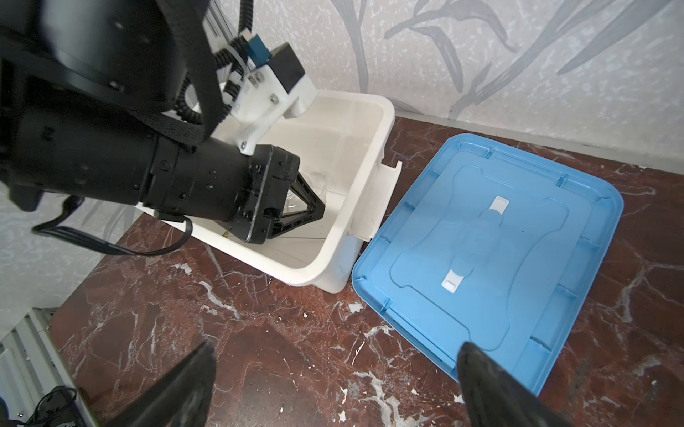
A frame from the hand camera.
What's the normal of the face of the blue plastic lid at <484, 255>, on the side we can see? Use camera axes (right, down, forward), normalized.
(-0.21, -0.48, -0.85)
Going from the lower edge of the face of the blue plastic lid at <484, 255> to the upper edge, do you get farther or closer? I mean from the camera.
farther
